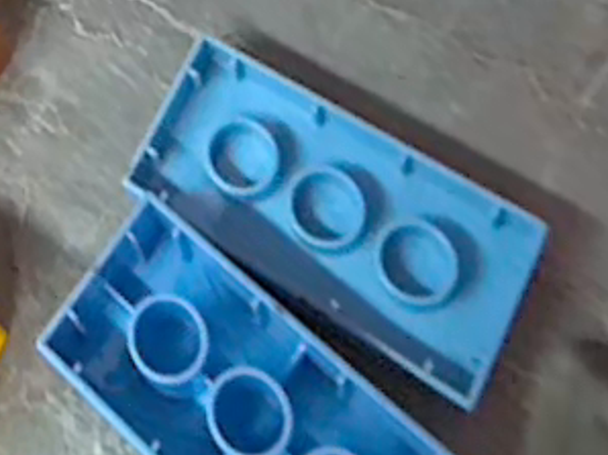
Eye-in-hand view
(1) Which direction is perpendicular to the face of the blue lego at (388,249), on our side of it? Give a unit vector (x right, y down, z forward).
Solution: [-0.05, -0.27, -0.96]
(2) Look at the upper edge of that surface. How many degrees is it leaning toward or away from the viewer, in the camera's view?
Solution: away from the viewer by 15 degrees
